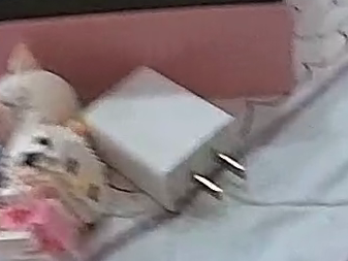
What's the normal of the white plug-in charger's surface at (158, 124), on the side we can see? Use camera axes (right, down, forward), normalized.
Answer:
(-0.14, -0.67, -0.73)
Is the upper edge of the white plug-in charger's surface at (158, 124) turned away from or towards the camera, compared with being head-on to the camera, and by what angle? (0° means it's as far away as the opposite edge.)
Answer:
Away by 43°
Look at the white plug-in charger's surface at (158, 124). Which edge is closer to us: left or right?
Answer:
Right
